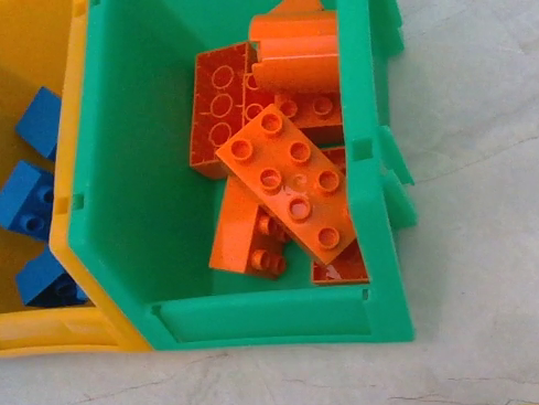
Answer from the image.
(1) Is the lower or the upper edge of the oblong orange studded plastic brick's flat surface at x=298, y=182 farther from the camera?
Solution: Upper
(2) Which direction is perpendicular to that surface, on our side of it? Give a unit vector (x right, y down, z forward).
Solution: x=-0.15, y=-0.24, z=-0.96
